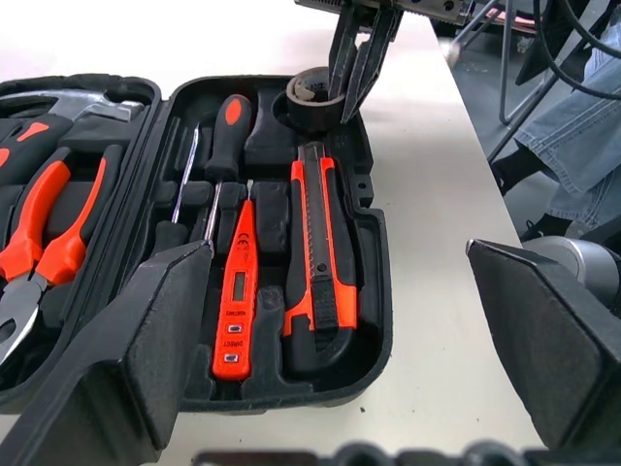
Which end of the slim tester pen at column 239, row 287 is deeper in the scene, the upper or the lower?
the upper end
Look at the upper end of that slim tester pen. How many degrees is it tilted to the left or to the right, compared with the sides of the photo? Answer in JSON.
{"direction": "right", "degrees": 7}
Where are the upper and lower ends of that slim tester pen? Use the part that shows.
column 250, row 200 and column 228, row 379
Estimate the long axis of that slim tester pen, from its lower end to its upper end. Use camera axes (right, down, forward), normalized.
[-0.01, -0.78, 0.62]
